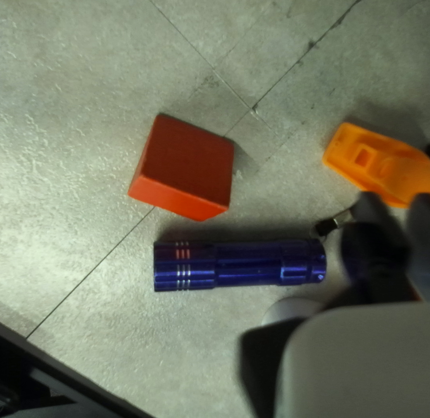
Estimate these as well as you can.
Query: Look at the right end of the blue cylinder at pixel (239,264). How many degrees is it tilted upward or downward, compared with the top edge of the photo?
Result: Up by 2 degrees
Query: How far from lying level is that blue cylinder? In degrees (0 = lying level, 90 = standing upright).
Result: 1 degree
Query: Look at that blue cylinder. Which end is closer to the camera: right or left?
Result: Left
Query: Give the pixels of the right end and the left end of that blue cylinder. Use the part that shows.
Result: (325,261) and (153,268)
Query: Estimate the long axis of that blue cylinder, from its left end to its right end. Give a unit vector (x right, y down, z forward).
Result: (0.98, -0.02, 0.17)
